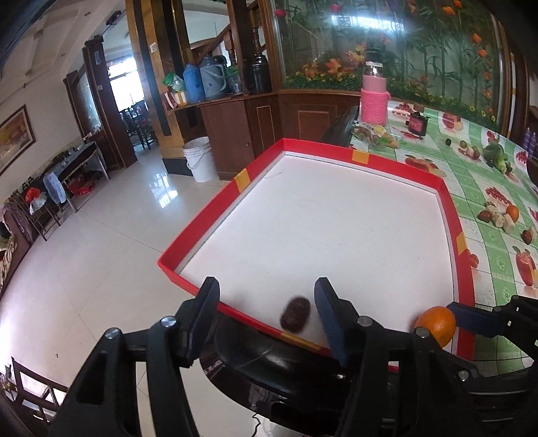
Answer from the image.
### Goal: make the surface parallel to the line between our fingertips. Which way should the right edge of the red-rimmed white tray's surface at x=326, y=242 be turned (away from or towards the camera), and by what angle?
Turn it away from the camera by 6°.

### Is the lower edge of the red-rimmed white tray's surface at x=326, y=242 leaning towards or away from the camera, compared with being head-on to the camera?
Towards.

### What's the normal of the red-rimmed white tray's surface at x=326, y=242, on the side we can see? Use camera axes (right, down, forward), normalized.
(-0.08, -0.72, -0.69)

